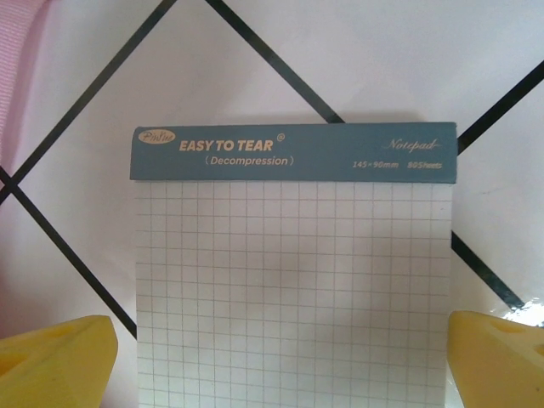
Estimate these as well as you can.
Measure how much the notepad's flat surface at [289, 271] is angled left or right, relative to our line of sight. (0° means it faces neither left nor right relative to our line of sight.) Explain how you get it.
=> Normal (right, down, forward): (-0.14, 0.05, -0.99)
Result: 5 degrees left.
